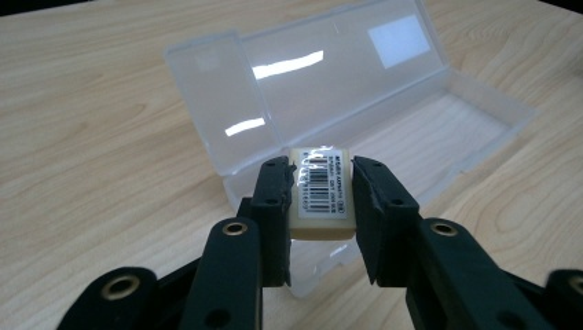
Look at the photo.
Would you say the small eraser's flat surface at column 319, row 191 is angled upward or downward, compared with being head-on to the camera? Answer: Up
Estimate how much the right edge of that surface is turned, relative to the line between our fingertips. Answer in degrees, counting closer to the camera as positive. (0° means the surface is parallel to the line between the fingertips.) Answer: -1
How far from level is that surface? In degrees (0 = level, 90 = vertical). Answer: 8°
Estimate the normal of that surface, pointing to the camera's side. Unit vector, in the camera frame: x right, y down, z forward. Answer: (0.01, -0.54, -0.84)
